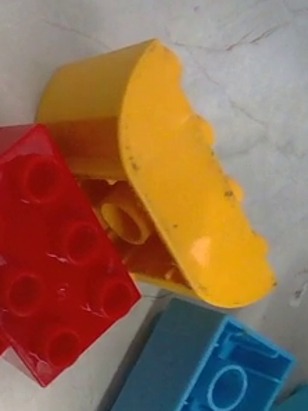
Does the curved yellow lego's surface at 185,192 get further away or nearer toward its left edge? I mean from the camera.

Nearer.

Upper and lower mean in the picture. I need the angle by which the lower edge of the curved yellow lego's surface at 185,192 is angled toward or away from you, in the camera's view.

6 degrees away from me.

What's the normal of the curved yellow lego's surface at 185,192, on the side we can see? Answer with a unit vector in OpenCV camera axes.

(0.65, 0.09, -0.76)

